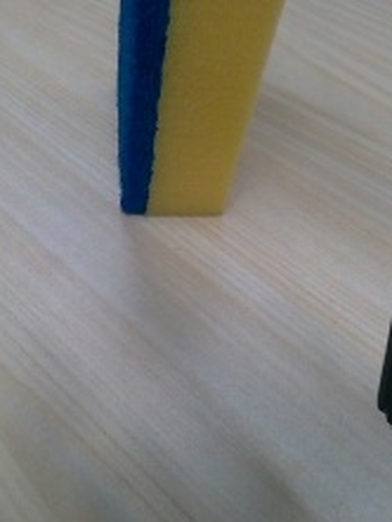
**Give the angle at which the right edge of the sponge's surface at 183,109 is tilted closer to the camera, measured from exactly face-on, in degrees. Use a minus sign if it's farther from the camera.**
-6

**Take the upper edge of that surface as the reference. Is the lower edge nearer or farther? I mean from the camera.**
Farther

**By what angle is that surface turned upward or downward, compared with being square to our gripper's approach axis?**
Downward by 40°

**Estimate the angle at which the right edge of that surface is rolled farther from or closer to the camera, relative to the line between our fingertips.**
Farther from the camera by 2°

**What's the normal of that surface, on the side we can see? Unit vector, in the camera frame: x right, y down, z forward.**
x=0.09, y=0.82, z=-0.56

